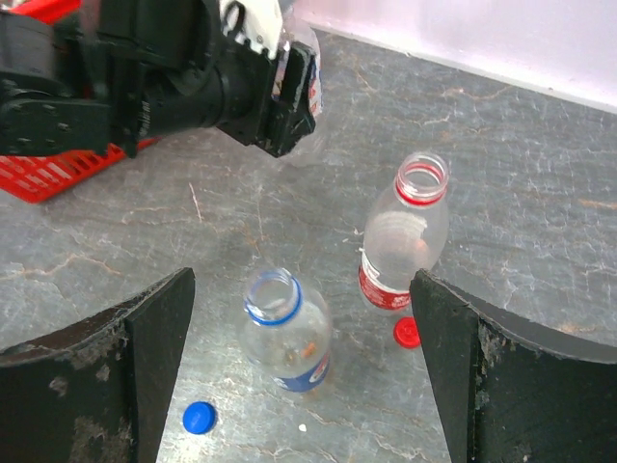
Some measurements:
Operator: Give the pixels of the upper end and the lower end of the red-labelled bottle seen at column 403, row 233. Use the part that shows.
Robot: column 432, row 153 and column 373, row 309
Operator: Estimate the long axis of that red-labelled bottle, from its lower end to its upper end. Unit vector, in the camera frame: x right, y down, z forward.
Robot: x=0.04, y=-0.63, z=-0.78
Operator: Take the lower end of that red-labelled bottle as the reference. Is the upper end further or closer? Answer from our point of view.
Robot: Closer
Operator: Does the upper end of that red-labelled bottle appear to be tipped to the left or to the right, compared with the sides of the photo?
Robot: Right
